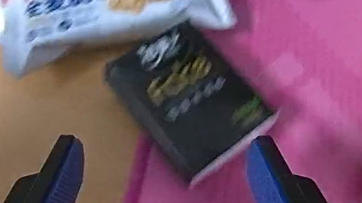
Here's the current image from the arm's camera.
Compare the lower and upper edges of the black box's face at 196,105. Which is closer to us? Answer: The lower edge.
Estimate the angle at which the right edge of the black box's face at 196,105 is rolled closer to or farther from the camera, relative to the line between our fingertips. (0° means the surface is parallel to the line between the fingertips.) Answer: 0 degrees.
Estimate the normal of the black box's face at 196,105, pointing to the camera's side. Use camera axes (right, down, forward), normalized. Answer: (0.06, -0.40, -0.92)
